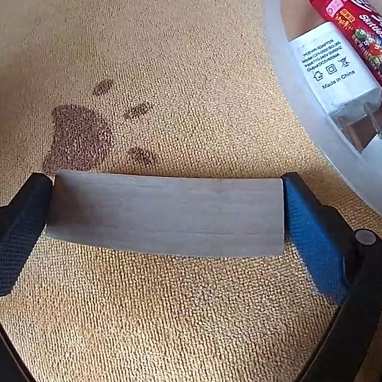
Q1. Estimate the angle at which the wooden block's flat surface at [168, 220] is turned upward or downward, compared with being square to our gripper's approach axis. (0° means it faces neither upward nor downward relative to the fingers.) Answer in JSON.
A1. {"direction": "up", "degrees": 37}

